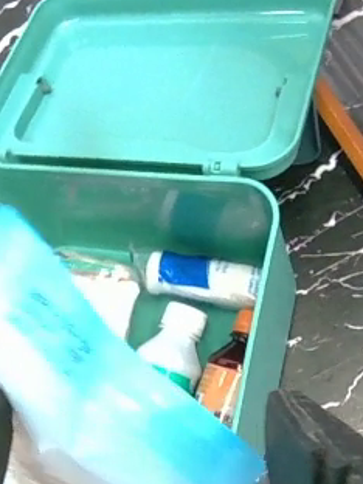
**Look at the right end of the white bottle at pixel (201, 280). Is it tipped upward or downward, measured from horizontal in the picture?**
Down.

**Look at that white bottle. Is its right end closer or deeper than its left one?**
Closer.

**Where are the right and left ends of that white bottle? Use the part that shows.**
(258, 289) and (144, 271)

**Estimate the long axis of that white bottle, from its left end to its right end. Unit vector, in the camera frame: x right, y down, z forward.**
x=0.95, y=0.14, z=-0.29

